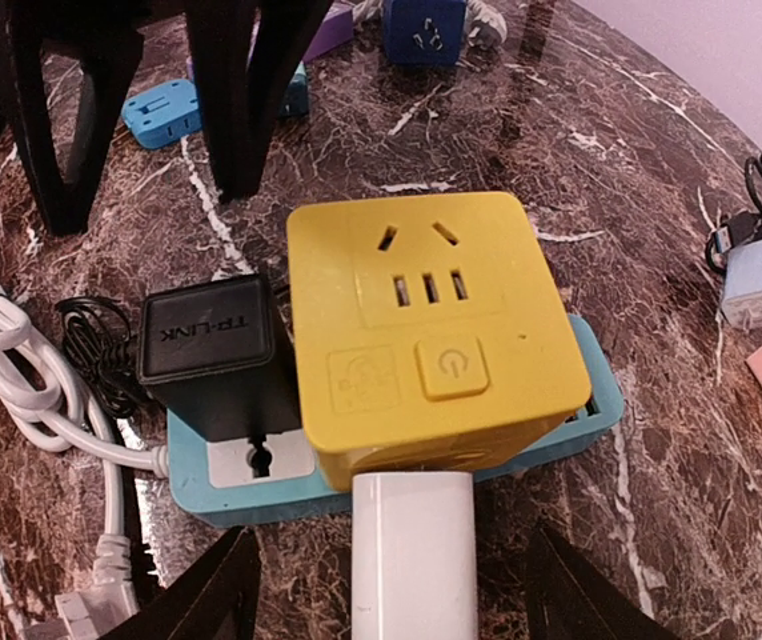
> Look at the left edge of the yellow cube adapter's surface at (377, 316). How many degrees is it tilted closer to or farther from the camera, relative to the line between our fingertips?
closer to the camera by 5 deg
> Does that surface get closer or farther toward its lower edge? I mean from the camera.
closer
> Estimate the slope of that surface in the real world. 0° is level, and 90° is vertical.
5 deg
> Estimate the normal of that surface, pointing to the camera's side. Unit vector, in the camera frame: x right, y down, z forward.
[0.05, -0.47, -0.88]
